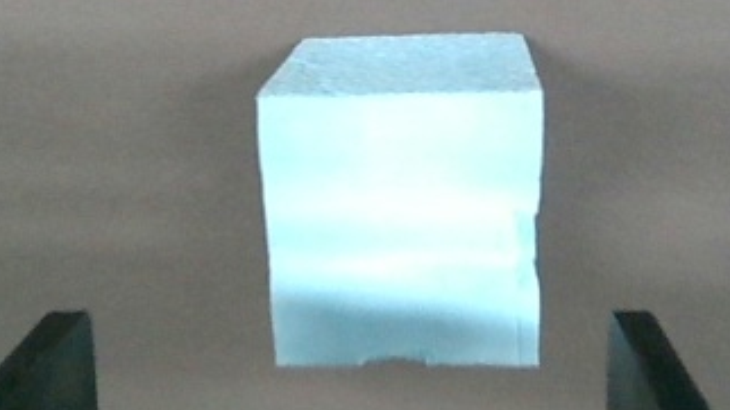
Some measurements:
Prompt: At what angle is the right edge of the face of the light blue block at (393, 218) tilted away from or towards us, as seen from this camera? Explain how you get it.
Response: Normal (right, down, forward): [-0.09, 0.26, -0.96]
Result: 4° towards.

